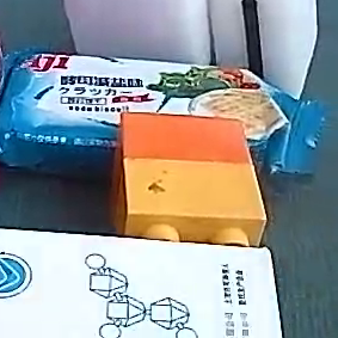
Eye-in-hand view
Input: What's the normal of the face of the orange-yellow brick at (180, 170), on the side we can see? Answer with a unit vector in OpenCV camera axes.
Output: x=0.14, y=-0.76, z=-0.63
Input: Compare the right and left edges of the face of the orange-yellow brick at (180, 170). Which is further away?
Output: the right edge
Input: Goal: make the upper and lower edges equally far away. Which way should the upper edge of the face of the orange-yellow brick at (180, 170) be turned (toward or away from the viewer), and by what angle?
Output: turn it toward the viewer by 50°
